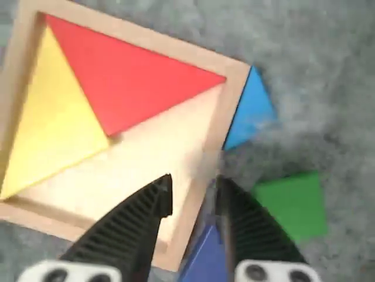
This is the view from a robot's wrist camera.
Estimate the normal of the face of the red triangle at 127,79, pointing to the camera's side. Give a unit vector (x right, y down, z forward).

x=0.00, y=0.11, z=-0.99

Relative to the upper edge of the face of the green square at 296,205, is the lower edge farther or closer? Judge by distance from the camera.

Farther.

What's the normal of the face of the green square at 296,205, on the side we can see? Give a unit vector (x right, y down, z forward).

x=-0.03, y=0.16, z=-0.99

